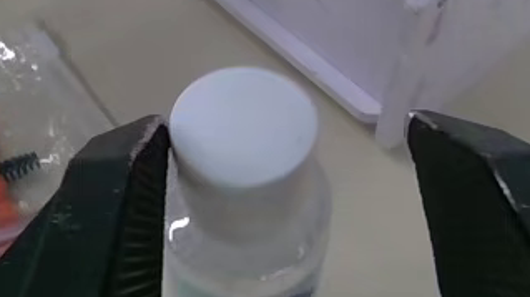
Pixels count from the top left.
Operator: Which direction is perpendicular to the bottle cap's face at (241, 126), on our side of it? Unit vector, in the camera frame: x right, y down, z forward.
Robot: x=-0.08, y=-0.56, z=-0.82
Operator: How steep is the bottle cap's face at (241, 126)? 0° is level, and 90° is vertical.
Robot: 5 degrees
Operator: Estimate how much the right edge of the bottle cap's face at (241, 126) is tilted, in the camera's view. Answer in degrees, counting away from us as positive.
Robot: -8
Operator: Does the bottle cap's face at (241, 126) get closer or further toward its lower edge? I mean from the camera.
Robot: closer
